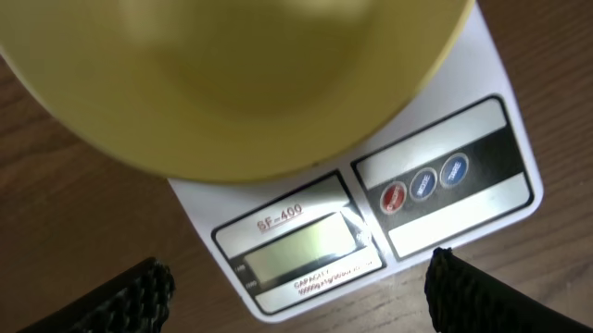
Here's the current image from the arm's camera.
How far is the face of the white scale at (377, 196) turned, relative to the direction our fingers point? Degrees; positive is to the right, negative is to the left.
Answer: -1
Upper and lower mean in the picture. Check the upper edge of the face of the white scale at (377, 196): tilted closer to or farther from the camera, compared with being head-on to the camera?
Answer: Closer to the camera
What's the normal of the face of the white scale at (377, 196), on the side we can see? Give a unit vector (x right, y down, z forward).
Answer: [-0.03, 0.25, -0.97]
